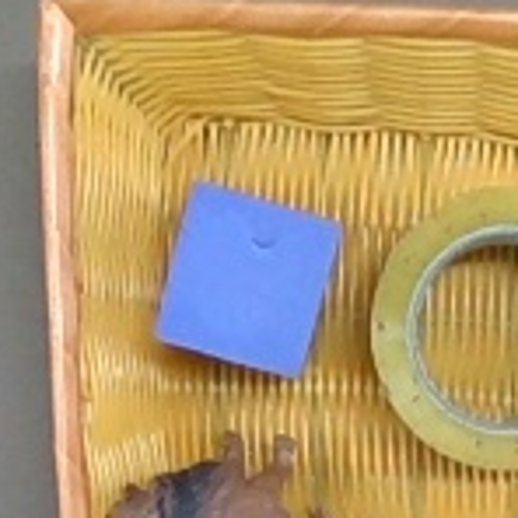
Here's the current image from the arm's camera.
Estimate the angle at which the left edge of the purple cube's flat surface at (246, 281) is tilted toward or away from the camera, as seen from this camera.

away by 3 degrees

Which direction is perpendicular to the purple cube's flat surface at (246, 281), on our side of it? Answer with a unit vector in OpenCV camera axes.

(-0.04, -0.01, -1.00)

